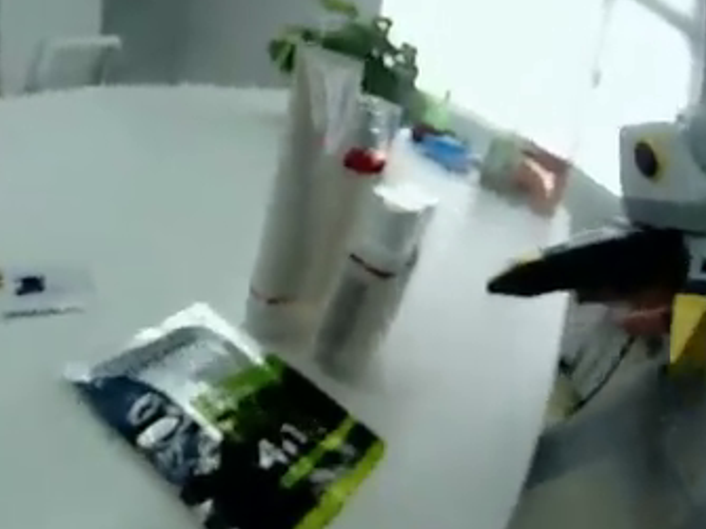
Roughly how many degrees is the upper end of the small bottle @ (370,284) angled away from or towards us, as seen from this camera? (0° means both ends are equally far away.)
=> 23 degrees towards
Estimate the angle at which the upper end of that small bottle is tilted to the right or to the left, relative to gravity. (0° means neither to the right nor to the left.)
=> 0 degrees
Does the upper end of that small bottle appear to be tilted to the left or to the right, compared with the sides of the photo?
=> Right
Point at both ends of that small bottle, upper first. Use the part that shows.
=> (405,193) and (330,374)
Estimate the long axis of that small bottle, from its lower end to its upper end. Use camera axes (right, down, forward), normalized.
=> [0.35, -0.87, -0.36]
